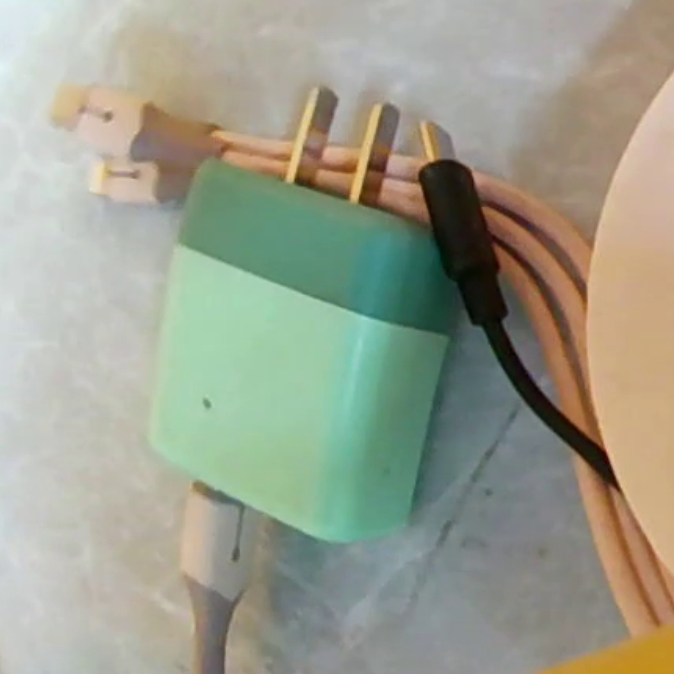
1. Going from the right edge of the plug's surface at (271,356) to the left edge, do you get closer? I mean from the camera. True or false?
false
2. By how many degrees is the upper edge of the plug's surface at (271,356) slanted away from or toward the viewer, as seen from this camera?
away from the viewer by 3 degrees
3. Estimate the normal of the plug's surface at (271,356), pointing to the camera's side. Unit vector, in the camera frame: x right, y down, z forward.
[-0.52, -0.06, -0.85]
